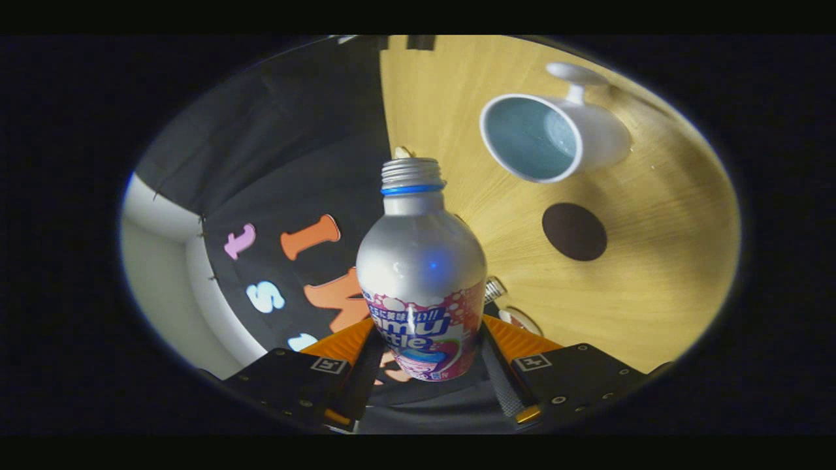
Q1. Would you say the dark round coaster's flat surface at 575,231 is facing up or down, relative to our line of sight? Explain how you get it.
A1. Normal (right, down, forward): [-0.88, 0.45, -0.16]
Result: Down.

